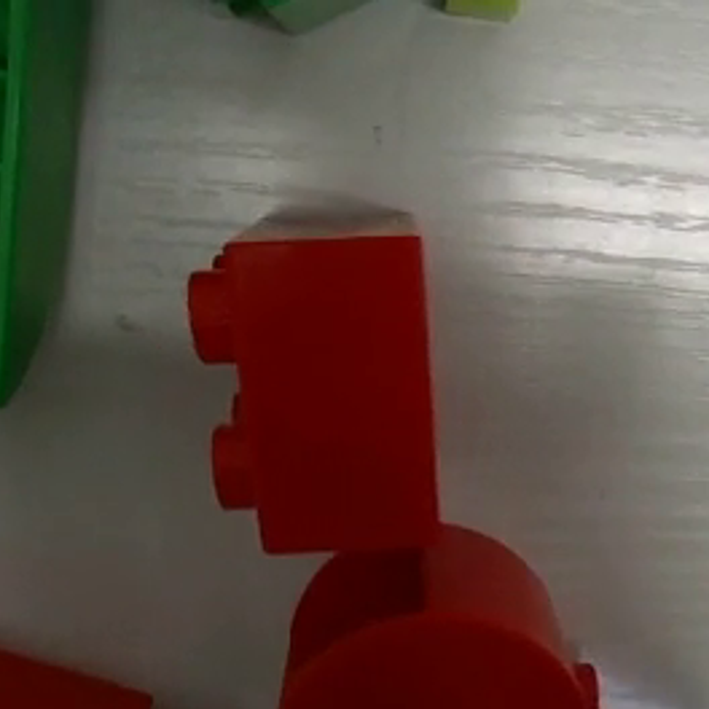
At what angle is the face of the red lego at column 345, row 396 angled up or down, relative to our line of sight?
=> 10 deg down.
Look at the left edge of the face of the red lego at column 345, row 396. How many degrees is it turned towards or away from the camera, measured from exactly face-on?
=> 3 deg away.
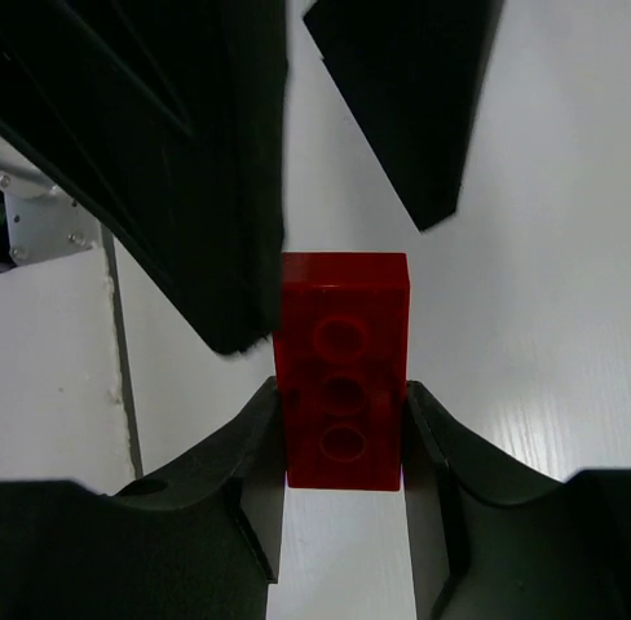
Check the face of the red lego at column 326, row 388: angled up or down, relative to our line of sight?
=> Down.
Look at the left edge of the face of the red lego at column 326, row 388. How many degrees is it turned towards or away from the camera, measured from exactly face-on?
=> 7 deg away.
